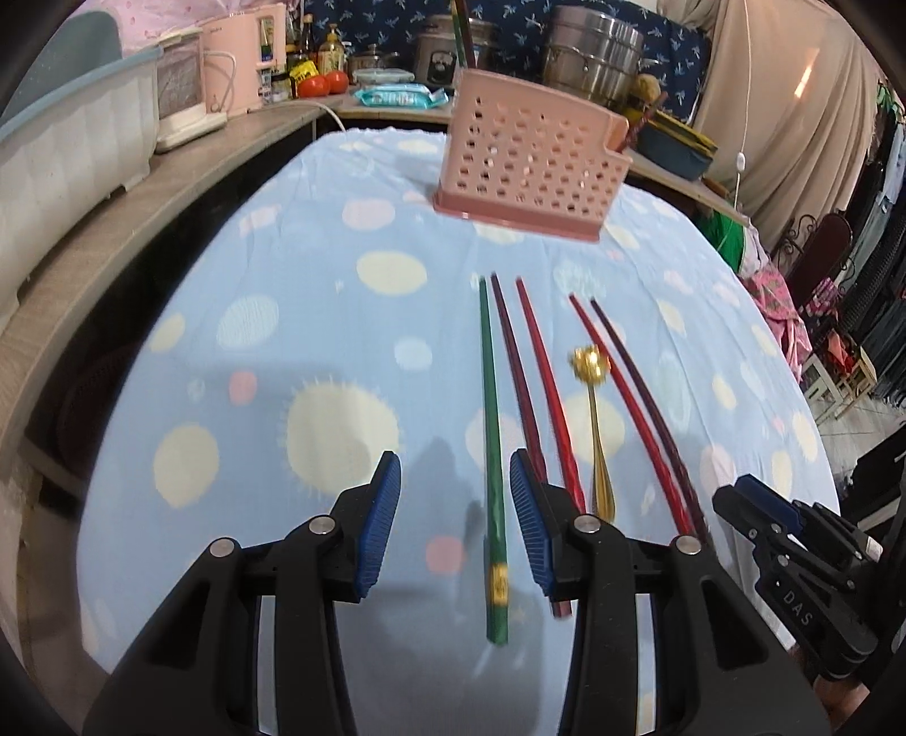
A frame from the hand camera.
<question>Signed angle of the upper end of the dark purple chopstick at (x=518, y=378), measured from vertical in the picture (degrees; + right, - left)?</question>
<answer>-13</answer>
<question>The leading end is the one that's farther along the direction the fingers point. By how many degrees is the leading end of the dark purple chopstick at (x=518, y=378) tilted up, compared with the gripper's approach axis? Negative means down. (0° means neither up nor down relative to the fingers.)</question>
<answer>38</answer>
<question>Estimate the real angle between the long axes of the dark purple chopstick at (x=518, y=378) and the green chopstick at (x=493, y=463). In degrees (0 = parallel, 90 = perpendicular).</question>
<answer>6 degrees.</answer>
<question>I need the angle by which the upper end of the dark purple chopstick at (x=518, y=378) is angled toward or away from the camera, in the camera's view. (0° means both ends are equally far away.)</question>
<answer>36 degrees away from the camera.</answer>
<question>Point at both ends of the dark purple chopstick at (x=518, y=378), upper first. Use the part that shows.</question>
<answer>(x=492, y=273) and (x=541, y=483)</answer>
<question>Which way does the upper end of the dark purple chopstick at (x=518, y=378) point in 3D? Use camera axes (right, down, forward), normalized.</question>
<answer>x=-0.09, y=-0.81, z=0.59</answer>
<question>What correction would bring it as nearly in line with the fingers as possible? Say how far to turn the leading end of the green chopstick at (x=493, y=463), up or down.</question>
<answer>Turn it 37 degrees down.</answer>
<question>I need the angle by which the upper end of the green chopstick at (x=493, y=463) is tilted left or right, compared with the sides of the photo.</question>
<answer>2 degrees left.</answer>
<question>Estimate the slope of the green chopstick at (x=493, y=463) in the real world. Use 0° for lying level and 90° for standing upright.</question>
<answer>1 degree.</answer>
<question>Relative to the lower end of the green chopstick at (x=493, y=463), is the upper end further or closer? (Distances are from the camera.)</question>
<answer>Further.</answer>
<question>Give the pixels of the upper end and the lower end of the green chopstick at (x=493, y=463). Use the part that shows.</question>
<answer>(x=482, y=278) and (x=497, y=645)</answer>
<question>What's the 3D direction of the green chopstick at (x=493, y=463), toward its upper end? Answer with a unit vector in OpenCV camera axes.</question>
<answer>x=0.01, y=-0.80, z=0.61</answer>
